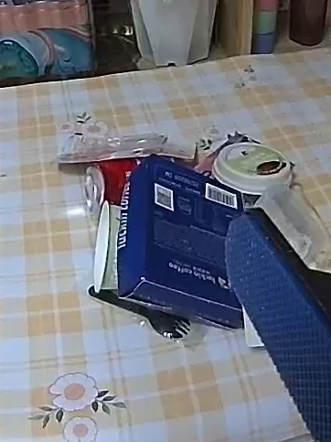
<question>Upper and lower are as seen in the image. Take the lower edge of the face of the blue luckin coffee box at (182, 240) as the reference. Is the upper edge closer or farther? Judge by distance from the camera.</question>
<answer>farther</answer>
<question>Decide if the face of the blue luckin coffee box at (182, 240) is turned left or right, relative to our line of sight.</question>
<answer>right</answer>
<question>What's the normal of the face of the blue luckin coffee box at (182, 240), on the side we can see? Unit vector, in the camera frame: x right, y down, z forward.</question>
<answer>(0.51, -0.60, -0.62)</answer>
